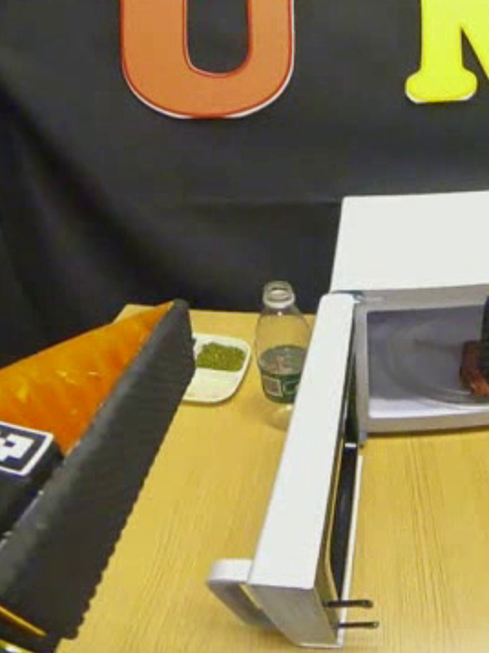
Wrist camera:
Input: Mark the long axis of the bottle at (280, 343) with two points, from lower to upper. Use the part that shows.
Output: (280, 403) and (282, 281)
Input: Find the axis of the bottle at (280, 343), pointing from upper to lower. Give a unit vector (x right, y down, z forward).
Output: (-0.01, 0.90, 0.43)
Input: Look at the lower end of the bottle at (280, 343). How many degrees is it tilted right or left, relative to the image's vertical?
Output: 1 deg left
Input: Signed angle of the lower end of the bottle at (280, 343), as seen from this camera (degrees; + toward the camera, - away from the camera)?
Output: -27
